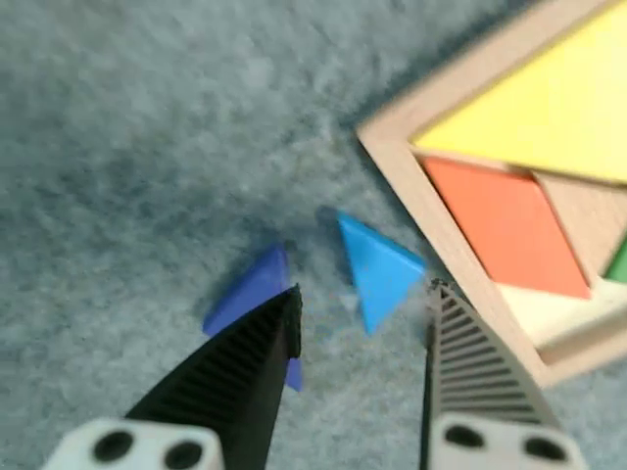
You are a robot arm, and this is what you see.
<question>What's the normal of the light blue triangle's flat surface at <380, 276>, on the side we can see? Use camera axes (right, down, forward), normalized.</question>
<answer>x=-0.08, y=0.48, z=-0.87</answer>
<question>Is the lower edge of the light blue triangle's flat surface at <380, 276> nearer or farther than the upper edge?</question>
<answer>farther</answer>
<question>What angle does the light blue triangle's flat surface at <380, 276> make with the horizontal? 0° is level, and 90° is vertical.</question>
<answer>3 deg</answer>
